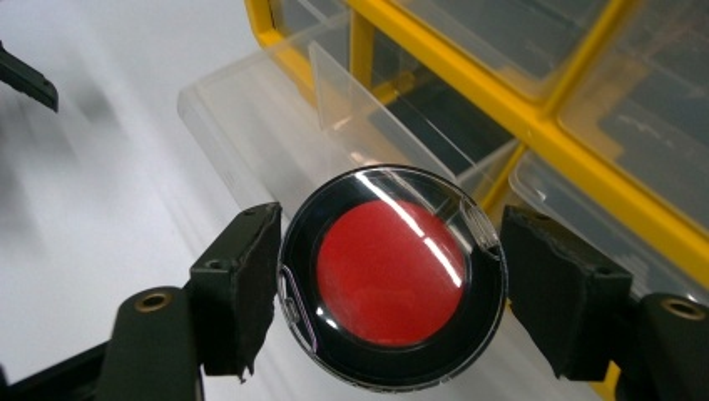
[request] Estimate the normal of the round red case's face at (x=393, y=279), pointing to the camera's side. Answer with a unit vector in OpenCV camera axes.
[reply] (-0.04, -0.37, -0.93)
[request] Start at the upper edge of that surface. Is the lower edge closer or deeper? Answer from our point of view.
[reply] Closer.
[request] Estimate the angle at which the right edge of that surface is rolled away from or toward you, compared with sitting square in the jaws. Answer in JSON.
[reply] {"direction": "toward", "degrees": 3}
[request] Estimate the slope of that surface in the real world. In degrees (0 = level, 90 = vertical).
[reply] 8 degrees.
